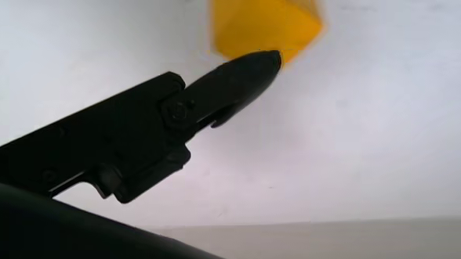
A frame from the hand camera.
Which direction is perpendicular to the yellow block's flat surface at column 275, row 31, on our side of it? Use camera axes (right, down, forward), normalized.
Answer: x=0.06, y=0.78, z=-0.62
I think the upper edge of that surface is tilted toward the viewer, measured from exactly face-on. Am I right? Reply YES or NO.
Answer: YES
